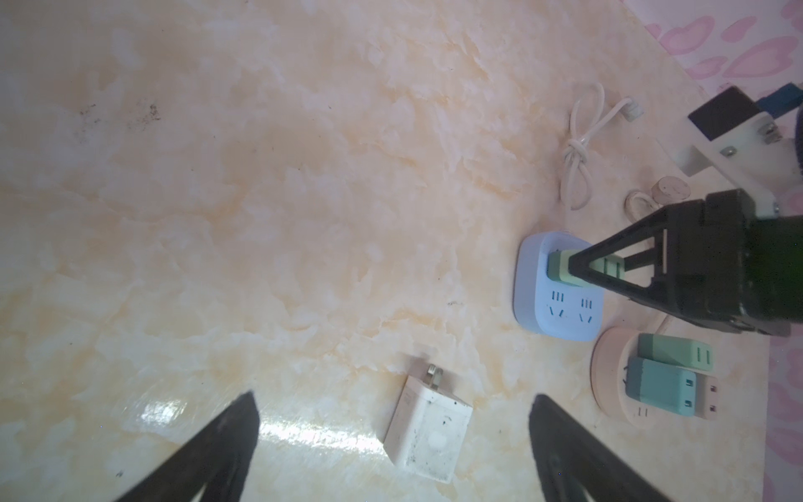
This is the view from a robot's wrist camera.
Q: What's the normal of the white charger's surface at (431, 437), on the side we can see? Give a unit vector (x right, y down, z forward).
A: [0.40, -0.08, -0.91]
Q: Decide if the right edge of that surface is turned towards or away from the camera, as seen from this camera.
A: away from the camera
